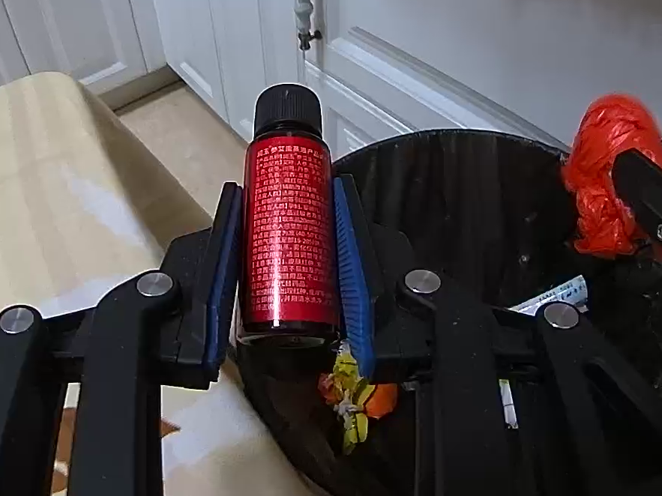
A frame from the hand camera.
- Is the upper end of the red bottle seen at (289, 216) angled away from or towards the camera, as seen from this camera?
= Away
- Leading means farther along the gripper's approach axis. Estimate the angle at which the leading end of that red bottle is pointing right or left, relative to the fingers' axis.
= 3° right
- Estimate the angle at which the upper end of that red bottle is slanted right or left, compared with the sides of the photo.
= 3° right
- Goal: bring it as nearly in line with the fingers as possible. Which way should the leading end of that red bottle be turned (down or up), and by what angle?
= Turn it 31° down
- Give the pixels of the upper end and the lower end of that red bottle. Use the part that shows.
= (296, 84) and (283, 346)
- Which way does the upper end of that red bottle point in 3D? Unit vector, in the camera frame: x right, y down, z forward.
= [-0.01, -0.92, 0.39]
